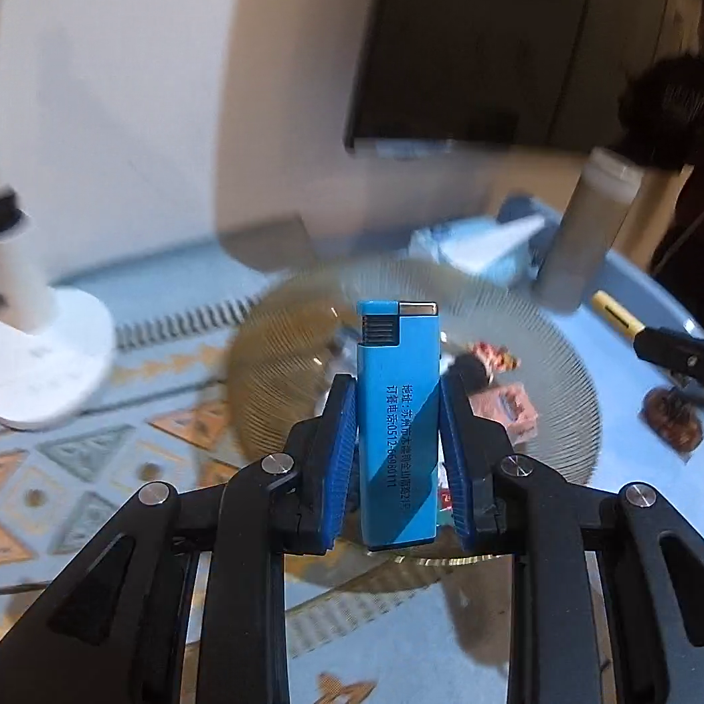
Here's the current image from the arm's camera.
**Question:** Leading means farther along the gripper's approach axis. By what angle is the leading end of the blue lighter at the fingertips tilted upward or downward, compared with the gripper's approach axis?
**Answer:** 70 deg up

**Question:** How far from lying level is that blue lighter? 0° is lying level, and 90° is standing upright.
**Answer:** 47 deg

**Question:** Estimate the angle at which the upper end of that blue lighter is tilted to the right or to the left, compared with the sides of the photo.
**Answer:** 1 deg left

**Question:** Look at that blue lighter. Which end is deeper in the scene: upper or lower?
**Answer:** lower

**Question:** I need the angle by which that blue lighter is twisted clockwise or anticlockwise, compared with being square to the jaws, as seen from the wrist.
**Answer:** 2 deg anticlockwise

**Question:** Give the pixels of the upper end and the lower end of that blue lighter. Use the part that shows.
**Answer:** (395, 300) and (400, 549)

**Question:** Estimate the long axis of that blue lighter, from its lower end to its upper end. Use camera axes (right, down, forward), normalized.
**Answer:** (-0.02, -1.00, -0.09)

